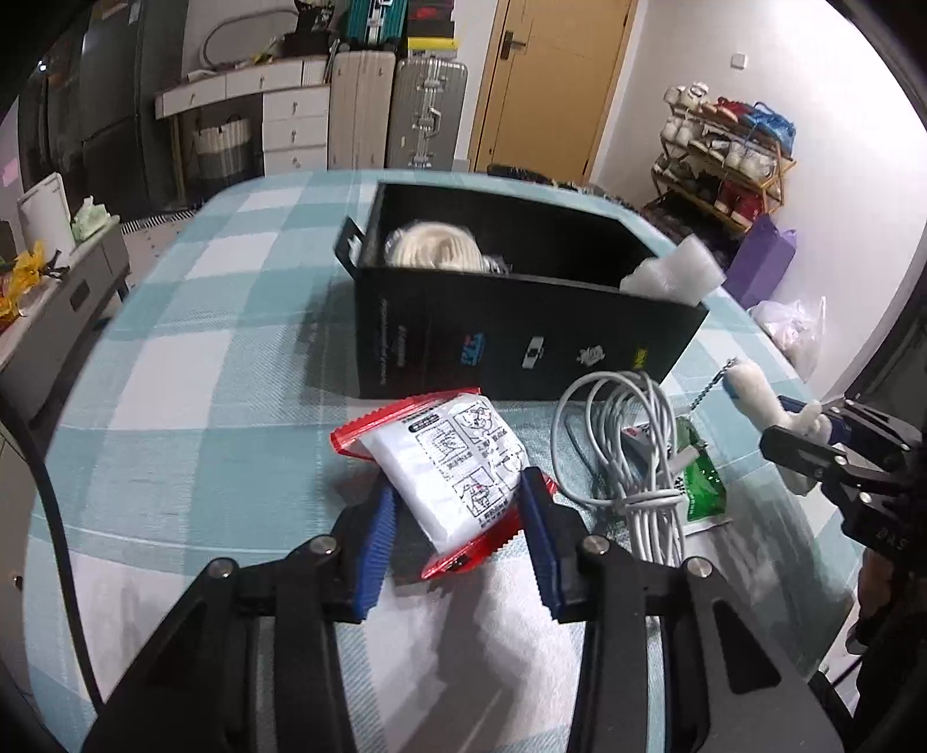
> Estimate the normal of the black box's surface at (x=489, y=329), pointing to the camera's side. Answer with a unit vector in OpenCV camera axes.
x=0.10, y=0.73, z=-0.68
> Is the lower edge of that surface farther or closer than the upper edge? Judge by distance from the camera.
Farther.
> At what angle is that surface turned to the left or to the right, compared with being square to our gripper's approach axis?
To the right by 6 deg.
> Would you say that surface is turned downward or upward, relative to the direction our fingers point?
Downward.
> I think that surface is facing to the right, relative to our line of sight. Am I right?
Yes.
